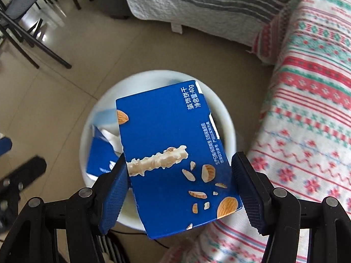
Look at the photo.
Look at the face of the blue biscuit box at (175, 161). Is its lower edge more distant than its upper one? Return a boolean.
False
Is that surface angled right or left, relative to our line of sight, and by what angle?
0°.
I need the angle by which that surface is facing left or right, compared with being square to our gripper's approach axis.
3° right.
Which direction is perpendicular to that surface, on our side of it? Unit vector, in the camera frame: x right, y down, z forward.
(0.00, -0.31, -0.95)
